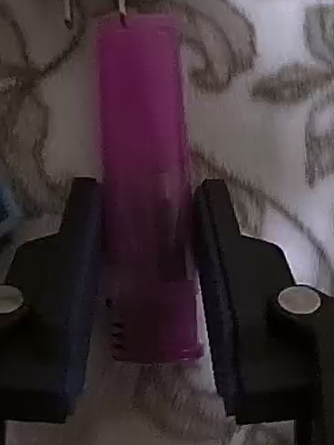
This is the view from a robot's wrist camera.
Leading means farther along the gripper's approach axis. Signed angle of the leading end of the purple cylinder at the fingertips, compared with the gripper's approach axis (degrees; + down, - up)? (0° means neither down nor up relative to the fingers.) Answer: -59
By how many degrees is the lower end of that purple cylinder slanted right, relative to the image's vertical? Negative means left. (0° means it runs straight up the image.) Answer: 2
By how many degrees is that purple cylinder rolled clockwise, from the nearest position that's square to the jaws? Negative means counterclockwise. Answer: -2
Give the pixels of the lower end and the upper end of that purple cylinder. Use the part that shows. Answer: (150, 365) and (140, 13)
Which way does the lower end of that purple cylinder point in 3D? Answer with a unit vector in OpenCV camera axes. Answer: [0.03, 1.00, 0.03]
